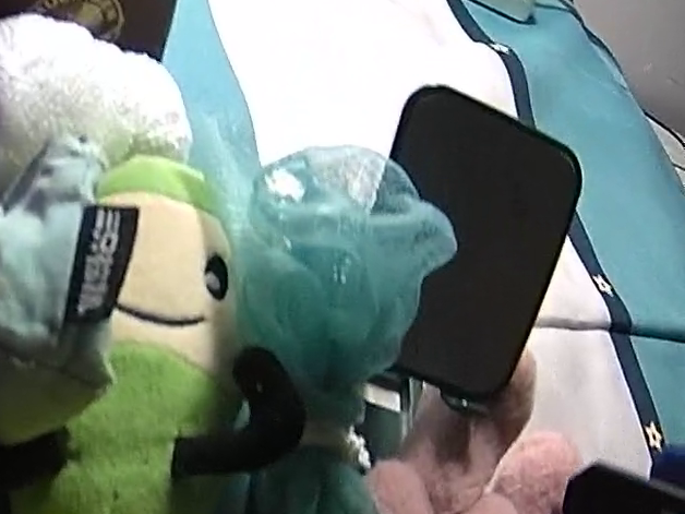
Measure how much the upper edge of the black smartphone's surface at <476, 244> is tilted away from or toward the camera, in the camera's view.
15 degrees toward the camera

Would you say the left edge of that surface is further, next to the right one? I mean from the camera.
no

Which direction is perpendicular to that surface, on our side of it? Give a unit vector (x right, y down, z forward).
(0.28, 0.24, -0.93)

